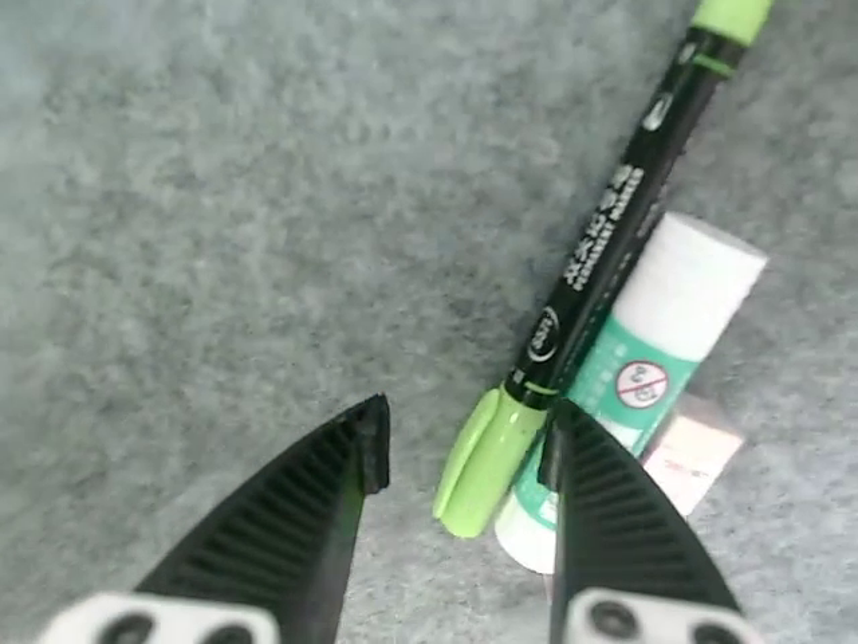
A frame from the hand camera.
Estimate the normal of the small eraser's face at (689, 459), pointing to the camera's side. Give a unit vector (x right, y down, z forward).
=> x=0.02, y=0.40, z=-0.91
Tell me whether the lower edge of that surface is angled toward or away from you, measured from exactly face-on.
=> away
